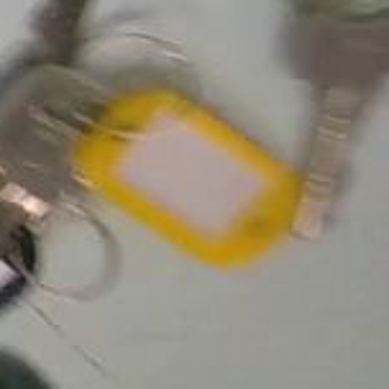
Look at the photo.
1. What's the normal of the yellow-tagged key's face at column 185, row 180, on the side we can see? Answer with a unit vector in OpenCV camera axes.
(0.60, 0.47, -0.64)
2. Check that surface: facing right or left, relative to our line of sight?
right
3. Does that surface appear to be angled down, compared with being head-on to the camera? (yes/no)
yes
